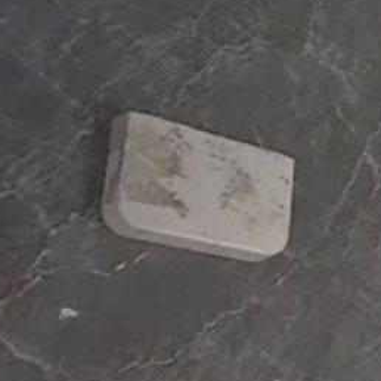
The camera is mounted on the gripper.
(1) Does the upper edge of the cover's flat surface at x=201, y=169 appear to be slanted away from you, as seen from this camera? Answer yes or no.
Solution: Yes.
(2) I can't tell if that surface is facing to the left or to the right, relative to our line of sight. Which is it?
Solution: Right.
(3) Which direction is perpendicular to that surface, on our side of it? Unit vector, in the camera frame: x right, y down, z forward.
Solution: [0.47, -0.23, -0.85]
